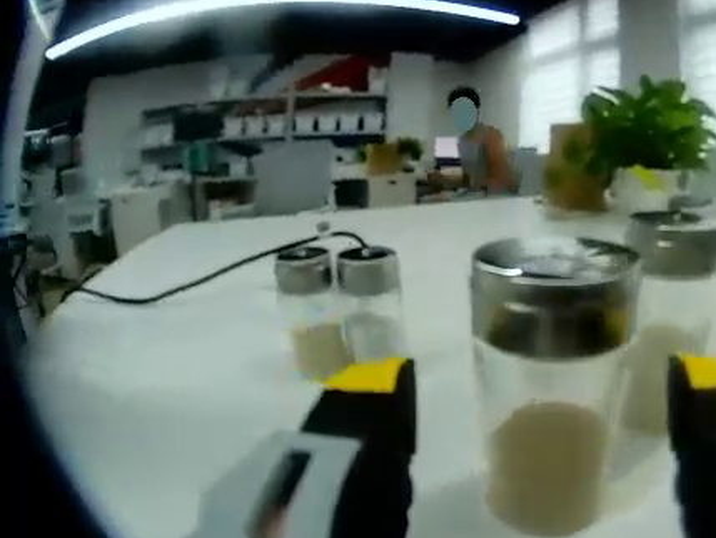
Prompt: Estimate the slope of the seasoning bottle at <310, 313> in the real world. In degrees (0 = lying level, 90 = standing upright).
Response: 88 degrees

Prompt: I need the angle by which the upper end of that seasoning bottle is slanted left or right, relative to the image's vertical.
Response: 13 degrees left

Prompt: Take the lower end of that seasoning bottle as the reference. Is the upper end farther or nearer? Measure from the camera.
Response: nearer

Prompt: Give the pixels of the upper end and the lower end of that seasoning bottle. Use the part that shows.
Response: <298, 246> and <328, 379>

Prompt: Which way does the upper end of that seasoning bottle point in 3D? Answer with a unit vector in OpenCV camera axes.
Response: [-0.11, -0.95, -0.28]

